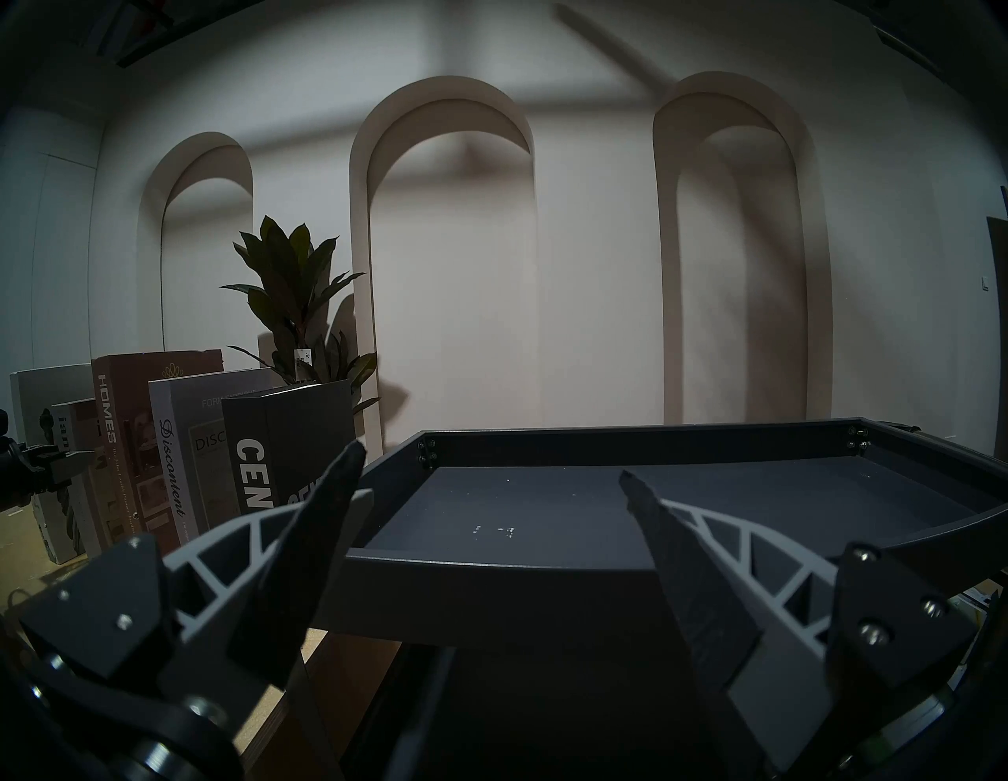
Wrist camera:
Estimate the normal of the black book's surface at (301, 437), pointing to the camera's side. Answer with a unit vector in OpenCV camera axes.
x=0.99, y=-0.04, z=-0.10
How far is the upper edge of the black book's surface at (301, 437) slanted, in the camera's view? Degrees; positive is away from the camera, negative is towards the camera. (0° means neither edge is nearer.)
0
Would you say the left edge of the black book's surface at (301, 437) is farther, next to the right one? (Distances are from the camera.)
no
